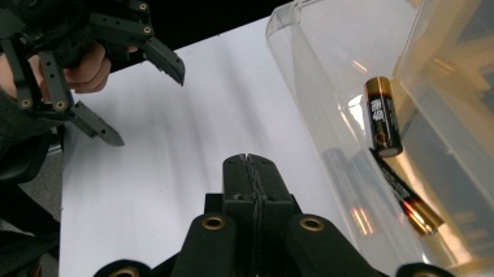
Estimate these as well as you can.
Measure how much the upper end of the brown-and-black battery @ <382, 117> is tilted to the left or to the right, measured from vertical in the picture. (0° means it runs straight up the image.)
10 degrees to the left.
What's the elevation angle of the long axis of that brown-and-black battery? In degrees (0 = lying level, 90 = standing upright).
1 degree.
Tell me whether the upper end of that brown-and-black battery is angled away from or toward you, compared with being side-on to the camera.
Away from me.
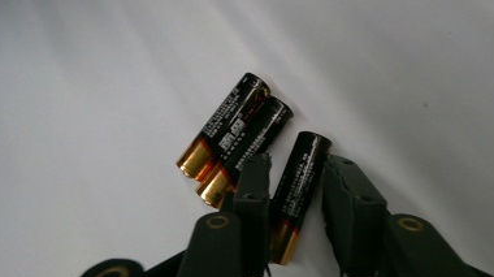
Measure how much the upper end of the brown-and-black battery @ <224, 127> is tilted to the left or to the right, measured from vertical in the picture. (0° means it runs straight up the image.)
38 degrees to the right.
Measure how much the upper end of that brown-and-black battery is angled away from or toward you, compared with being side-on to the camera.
1 degree toward me.
